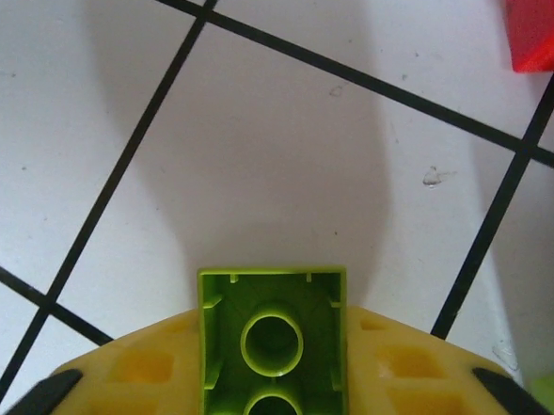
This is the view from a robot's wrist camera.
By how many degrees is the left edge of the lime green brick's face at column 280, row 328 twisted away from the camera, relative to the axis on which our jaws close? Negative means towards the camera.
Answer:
4
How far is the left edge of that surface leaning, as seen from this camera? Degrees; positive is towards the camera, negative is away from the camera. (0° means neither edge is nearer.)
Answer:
-2
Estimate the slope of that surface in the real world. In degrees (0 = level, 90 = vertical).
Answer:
4°
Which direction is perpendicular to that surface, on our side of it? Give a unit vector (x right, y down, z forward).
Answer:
(-0.05, -0.06, -1.00)
